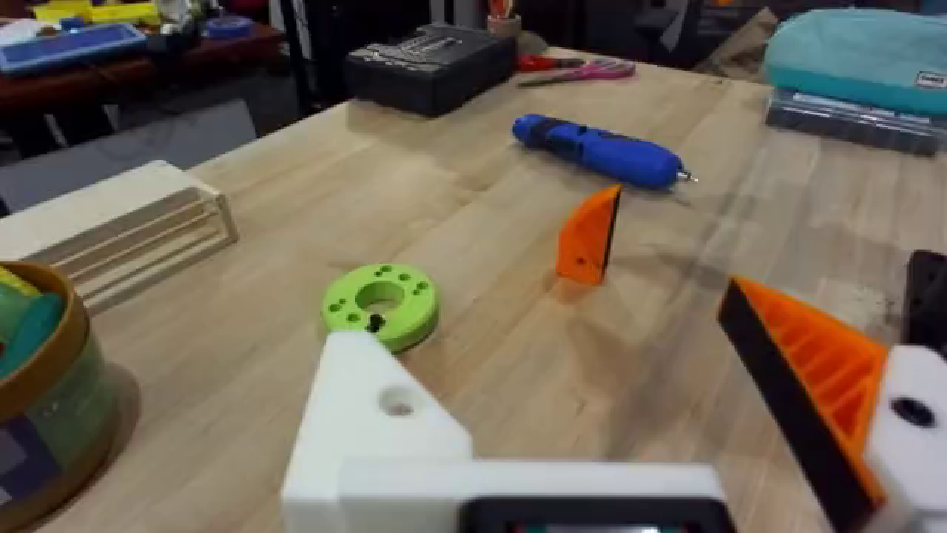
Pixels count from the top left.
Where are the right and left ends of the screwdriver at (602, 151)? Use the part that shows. (695, 181) and (514, 123)
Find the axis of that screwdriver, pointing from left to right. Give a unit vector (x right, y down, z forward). (0.74, 0.40, -0.55)
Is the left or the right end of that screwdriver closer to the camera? right
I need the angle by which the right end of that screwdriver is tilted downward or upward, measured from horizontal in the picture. down by 18°
